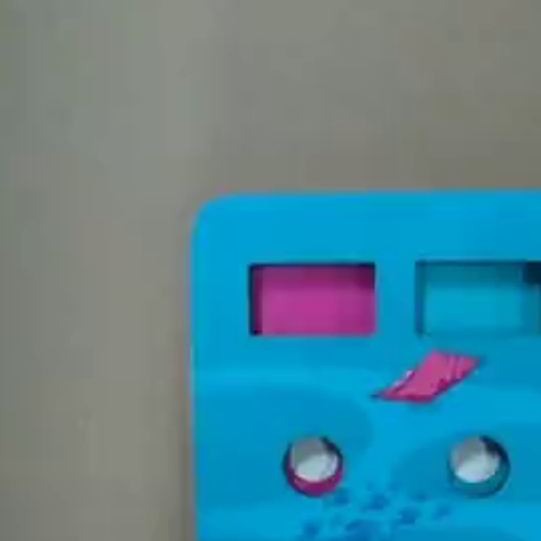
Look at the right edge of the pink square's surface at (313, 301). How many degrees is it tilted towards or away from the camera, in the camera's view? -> 7 degrees towards
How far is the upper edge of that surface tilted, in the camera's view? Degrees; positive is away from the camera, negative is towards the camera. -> 6
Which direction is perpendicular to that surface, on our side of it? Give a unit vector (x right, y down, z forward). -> [-0.18, -0.14, -0.97]
